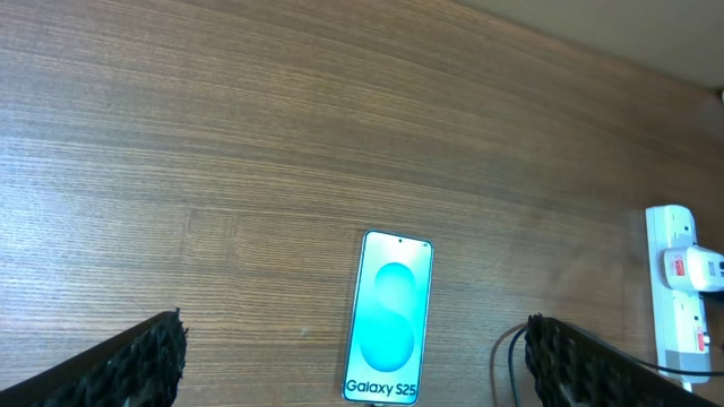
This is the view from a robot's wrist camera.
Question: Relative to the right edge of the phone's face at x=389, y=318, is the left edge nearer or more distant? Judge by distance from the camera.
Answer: Nearer

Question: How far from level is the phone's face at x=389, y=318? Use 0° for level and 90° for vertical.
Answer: 1°

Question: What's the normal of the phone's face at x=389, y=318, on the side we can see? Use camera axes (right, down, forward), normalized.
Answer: (0.29, -0.20, -0.94)

